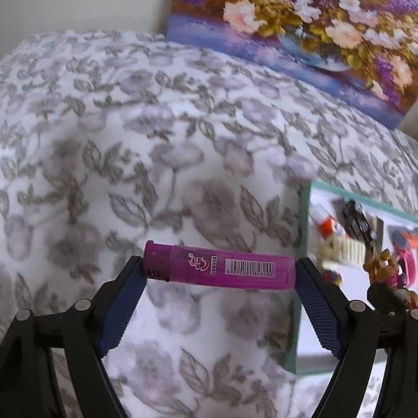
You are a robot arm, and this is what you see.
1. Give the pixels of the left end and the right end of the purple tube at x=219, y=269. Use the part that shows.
x=143, y=258 and x=295, y=275
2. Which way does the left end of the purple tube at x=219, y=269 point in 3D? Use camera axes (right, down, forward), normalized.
[-0.99, -0.12, 0.02]
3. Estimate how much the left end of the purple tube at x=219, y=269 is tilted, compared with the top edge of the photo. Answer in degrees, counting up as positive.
6
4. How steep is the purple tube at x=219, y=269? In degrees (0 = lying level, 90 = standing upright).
7°
